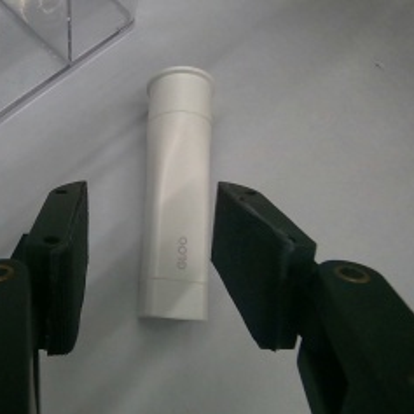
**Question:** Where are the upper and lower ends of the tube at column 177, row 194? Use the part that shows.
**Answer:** column 178, row 67 and column 176, row 318

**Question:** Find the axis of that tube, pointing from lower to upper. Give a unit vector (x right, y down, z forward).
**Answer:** [-0.01, -0.97, 0.25]

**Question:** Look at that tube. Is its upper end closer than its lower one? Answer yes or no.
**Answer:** No.

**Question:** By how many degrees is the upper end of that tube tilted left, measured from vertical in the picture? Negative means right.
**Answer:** 0

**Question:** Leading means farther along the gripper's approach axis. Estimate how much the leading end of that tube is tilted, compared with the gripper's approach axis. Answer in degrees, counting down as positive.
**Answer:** -59

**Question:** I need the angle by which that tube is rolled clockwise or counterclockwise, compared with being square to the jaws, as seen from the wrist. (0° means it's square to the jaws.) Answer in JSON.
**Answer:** {"direction": "clockwise", "degrees": 3}

